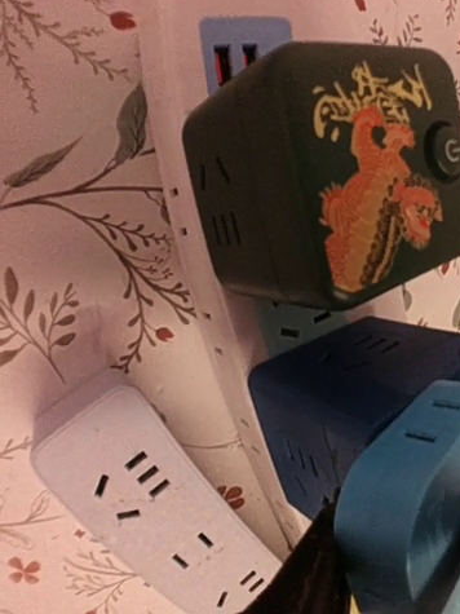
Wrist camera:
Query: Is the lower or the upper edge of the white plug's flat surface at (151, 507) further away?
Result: Lower
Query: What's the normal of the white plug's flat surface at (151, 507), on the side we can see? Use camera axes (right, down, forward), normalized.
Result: (0.38, 0.13, -0.92)
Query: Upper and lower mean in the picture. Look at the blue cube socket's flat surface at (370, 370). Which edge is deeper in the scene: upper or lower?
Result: Upper
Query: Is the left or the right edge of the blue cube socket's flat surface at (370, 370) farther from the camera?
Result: Left
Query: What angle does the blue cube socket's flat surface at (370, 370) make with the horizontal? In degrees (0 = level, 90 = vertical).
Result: 88 degrees
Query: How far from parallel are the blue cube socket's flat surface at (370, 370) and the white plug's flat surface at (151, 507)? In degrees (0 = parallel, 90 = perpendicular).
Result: 88 degrees
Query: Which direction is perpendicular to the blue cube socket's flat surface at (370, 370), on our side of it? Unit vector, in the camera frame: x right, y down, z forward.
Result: (-0.26, -0.93, -0.27)
